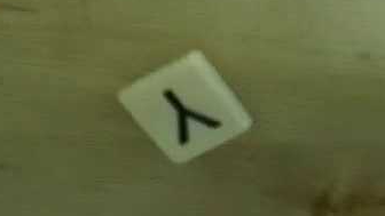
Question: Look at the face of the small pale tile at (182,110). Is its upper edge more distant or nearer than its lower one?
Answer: Nearer

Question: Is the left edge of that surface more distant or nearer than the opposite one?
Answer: More distant

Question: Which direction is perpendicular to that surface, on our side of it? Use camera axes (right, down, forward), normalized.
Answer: [-0.23, 0.41, -0.88]

